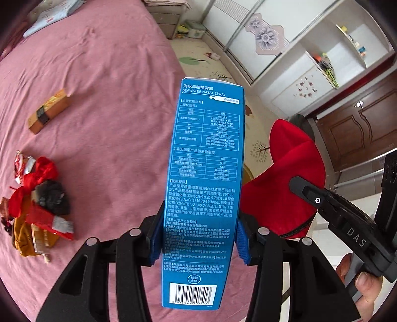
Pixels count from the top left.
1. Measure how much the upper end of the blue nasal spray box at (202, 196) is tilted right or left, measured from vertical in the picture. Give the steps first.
Ends: upper (211, 79); lower (190, 310)
Result: right by 5 degrees
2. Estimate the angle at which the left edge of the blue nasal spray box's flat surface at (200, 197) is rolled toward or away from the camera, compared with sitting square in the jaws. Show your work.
Normal (right, down, forward): x=0.07, y=-0.12, z=-0.99
Line between the fingertips: x=1.00, y=0.01, z=0.01
Result: toward by 3 degrees
